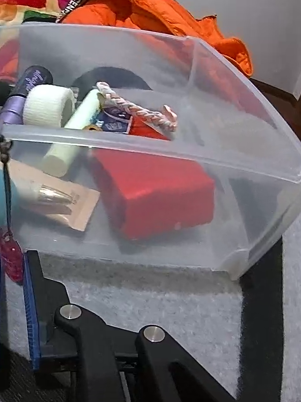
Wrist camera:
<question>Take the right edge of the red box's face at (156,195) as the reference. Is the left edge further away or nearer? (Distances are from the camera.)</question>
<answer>Nearer</answer>
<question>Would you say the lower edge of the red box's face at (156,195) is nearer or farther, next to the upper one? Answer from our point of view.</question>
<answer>Farther</answer>
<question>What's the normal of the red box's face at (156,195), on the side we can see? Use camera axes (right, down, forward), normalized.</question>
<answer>[0.09, 0.78, -0.62]</answer>
